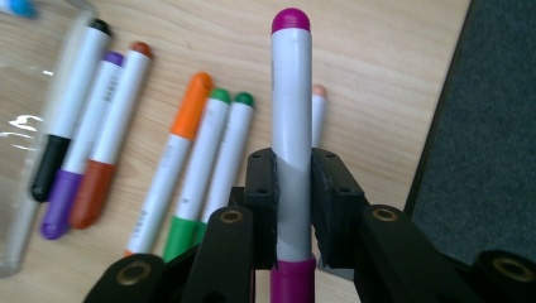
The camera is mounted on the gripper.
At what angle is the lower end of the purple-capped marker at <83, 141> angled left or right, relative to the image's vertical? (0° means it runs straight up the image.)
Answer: left by 20 degrees
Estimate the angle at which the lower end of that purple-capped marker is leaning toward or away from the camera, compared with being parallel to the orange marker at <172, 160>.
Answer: toward by 3 degrees
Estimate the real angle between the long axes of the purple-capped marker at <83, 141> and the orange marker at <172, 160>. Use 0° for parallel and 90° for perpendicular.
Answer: 4 degrees
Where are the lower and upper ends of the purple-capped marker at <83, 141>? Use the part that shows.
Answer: <47, 239> and <115, 51>
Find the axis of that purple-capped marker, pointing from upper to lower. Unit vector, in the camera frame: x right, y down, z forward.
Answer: (-0.27, 0.96, -0.12)
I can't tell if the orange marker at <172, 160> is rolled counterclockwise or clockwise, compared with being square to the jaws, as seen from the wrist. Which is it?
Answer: clockwise
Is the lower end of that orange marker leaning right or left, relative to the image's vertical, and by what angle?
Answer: left by 21 degrees
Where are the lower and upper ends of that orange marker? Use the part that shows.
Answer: <135, 256> and <205, 73>
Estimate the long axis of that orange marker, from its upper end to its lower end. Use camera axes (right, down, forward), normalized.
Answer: (-0.33, 0.94, -0.09)
